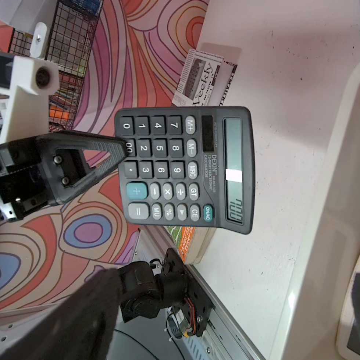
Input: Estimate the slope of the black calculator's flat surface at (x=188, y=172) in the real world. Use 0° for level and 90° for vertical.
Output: 44 deg.
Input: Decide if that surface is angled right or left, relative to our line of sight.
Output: Left.
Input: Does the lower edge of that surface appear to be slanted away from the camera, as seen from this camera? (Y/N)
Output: Y
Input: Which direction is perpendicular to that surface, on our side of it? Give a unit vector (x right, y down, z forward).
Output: [-0.36, 0.26, -0.90]
